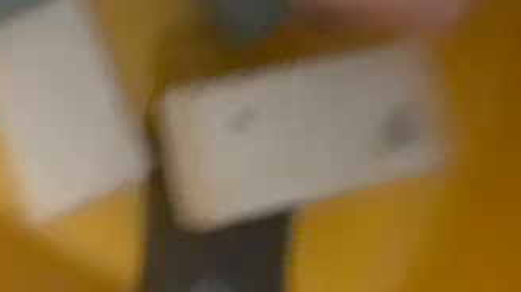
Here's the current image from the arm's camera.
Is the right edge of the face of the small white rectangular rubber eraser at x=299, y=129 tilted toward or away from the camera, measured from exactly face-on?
Away
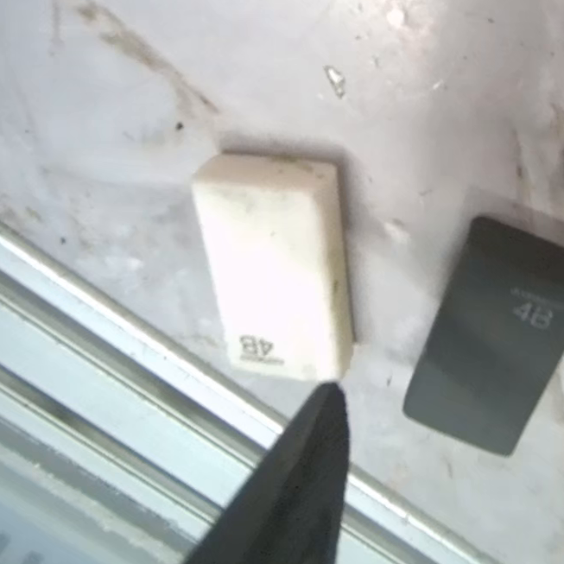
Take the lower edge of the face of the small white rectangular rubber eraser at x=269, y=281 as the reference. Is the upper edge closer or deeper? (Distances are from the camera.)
Closer
